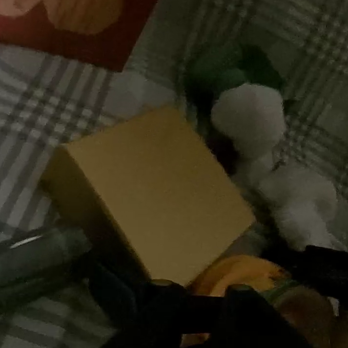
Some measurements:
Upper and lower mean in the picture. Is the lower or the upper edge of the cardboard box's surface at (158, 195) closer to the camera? Lower.
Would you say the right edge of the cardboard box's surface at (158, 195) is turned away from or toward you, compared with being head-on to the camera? Away.
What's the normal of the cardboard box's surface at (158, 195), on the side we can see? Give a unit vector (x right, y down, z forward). x=0.52, y=-0.48, z=-0.70
